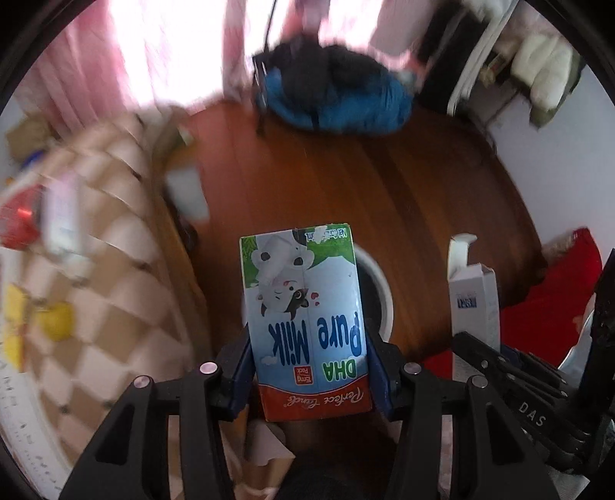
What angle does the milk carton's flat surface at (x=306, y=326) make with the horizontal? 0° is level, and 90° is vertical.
18°

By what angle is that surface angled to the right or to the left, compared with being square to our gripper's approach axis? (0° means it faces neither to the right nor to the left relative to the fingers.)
4° left

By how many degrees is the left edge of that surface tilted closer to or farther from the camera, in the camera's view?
4° farther

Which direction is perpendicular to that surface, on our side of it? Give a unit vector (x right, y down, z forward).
x=-0.06, y=-0.17, z=-0.98

